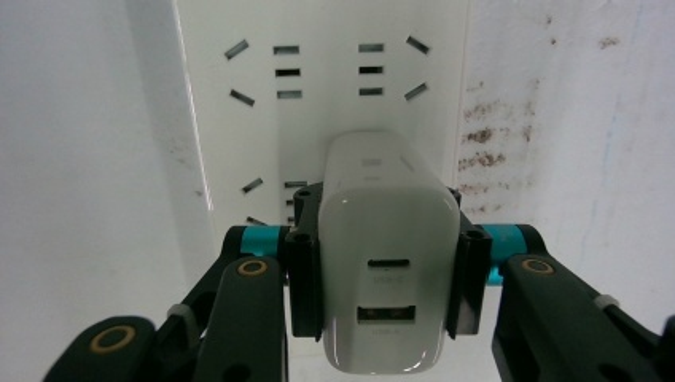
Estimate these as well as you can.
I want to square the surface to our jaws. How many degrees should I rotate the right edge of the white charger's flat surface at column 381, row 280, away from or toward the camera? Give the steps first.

Normal (right, down, forward): [0.02, 0.36, -0.93]
Line between the fingertips: [1.00, 0.01, 0.01]
Result: turn it 1 deg toward the camera

